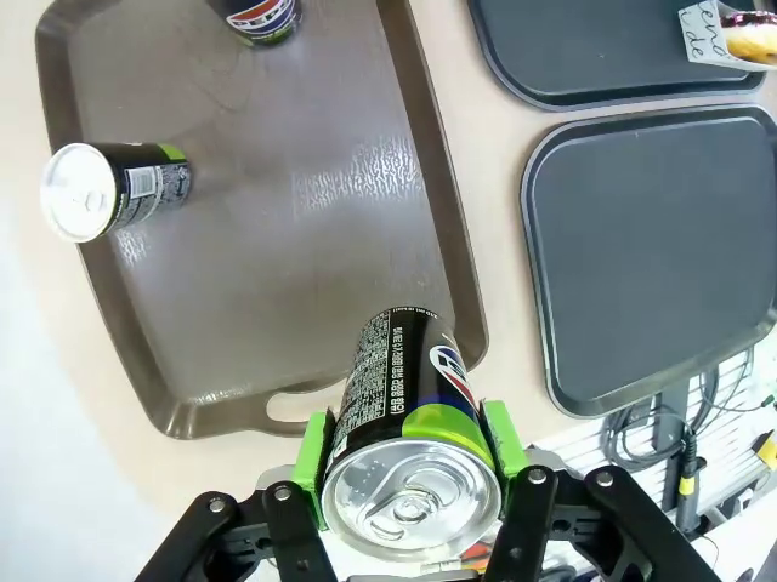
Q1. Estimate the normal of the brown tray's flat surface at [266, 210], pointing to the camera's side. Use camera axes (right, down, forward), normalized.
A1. x=0.08, y=0.28, z=-0.96

